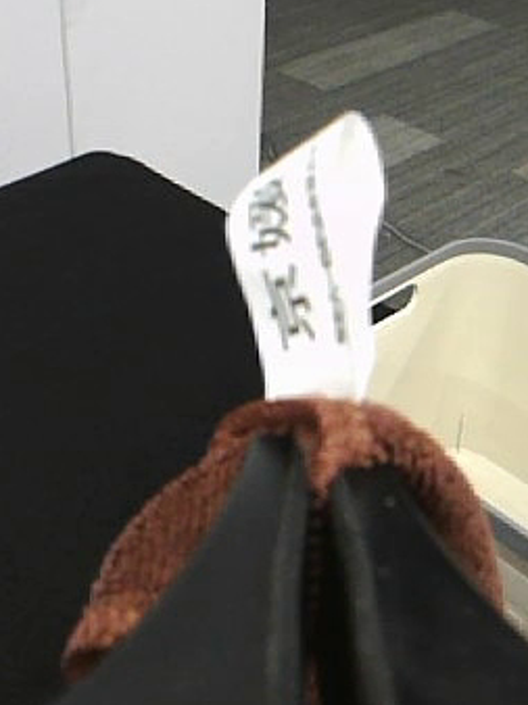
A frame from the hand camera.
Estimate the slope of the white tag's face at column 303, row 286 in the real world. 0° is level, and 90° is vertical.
48°
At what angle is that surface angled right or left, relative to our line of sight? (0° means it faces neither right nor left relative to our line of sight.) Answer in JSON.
{"direction": "left", "degrees": 28}
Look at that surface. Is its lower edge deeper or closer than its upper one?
closer
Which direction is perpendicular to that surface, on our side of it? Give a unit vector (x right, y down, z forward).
x=-0.49, y=-0.20, z=-0.85
